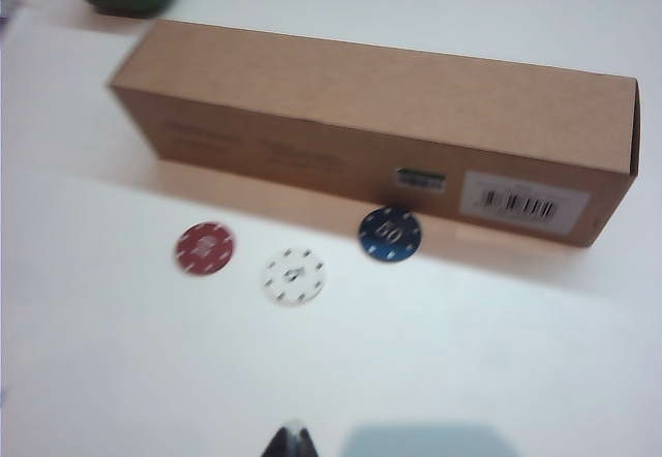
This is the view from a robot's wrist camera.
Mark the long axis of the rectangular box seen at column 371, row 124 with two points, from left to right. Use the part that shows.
column 112, row 75 and column 636, row 173
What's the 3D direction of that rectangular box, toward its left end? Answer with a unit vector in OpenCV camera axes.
x=-0.93, y=-0.23, z=0.27
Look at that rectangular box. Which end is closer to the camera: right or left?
Right.
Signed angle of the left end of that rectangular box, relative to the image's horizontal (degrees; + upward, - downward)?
11
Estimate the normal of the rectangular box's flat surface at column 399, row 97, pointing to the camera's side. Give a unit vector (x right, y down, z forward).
x=-0.15, y=-0.47, z=-0.87
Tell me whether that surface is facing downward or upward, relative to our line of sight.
Up.
